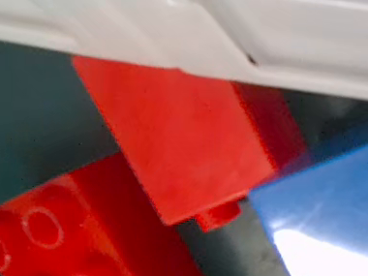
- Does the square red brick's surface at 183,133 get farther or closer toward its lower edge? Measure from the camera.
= Farther.
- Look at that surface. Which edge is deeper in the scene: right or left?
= Left.
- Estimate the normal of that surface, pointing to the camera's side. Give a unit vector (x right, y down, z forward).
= (-0.53, 0.26, -0.81)
